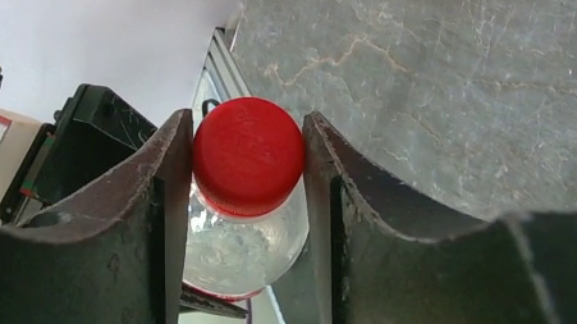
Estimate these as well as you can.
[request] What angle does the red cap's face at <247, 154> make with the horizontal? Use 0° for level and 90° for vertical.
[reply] 68°
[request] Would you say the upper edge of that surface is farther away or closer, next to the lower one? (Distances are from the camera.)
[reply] farther away
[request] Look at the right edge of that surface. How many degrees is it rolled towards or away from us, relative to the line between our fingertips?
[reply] away from us by 2°
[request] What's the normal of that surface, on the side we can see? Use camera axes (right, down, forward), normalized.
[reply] [0.10, -0.23, -0.97]
